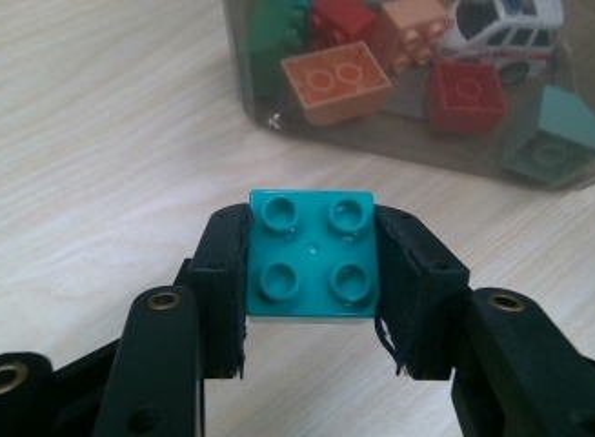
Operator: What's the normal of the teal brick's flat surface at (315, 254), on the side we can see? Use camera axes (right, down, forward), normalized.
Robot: x=0.07, y=-0.33, z=-0.94
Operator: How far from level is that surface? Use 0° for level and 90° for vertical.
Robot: 6°
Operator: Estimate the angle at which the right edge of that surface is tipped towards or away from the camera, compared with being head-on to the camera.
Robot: away by 7°
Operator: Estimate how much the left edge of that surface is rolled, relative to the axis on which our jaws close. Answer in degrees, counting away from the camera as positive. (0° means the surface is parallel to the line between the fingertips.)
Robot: -1
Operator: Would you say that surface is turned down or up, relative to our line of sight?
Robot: up
